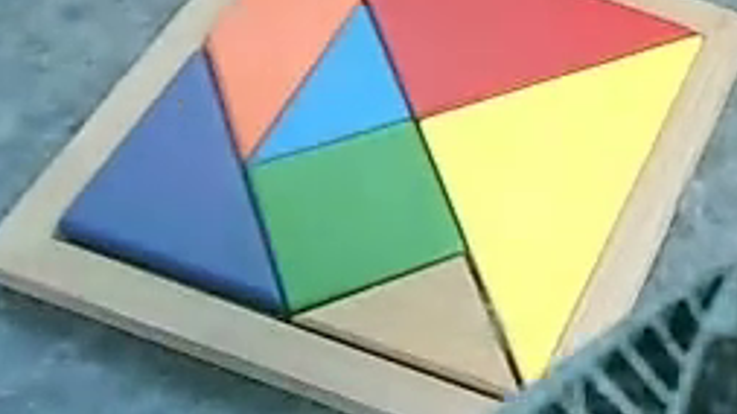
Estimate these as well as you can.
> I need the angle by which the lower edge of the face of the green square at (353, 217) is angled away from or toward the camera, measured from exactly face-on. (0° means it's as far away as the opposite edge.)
29 deg toward
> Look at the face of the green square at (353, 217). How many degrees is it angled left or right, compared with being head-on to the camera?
8 deg left
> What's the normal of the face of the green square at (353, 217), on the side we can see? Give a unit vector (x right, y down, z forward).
[-0.11, -0.49, -0.86]
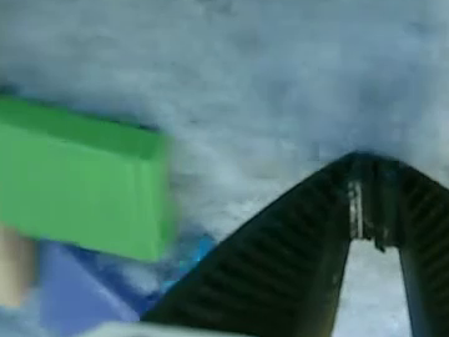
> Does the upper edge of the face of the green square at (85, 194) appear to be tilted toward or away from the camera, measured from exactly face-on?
Toward
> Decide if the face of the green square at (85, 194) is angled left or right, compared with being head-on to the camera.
Left
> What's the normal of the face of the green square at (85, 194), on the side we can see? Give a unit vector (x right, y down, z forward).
[-0.34, 0.70, -0.63]
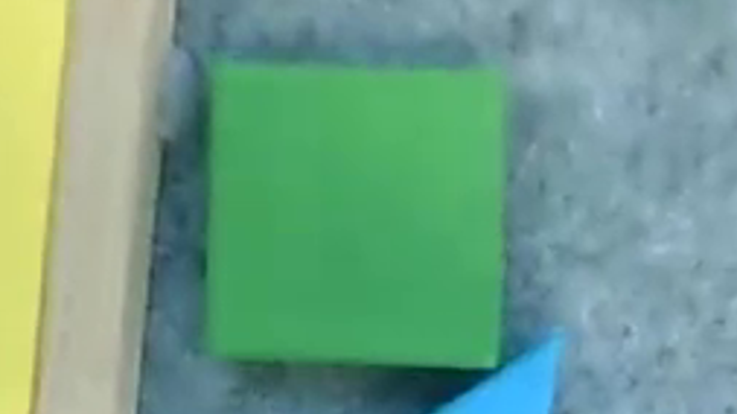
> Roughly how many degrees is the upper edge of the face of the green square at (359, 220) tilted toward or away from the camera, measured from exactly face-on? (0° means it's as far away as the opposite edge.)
1 deg away
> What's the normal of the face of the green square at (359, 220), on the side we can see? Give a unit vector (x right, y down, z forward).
[-0.14, -0.03, -0.99]
